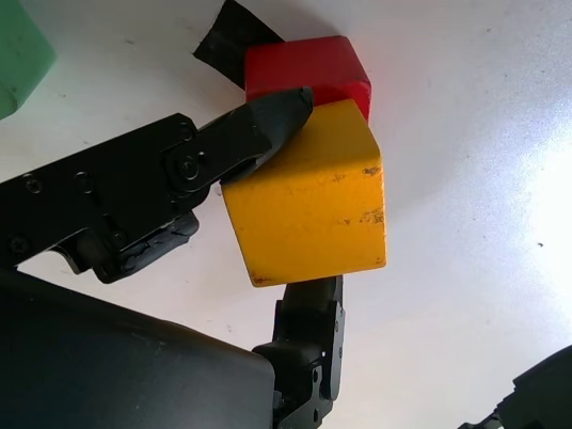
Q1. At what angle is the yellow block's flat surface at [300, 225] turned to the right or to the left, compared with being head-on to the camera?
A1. right by 7°

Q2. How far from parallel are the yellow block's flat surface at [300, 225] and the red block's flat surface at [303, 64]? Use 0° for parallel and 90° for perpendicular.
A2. 85°

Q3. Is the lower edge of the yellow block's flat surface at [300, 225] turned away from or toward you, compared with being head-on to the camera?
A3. away

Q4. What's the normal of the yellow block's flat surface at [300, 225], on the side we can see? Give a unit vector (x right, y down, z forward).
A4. [0.07, 0.56, -0.82]

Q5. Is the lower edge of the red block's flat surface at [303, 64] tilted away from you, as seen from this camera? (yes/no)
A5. no

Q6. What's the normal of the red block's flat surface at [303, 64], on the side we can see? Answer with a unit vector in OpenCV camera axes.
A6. [-0.05, -0.77, -0.64]

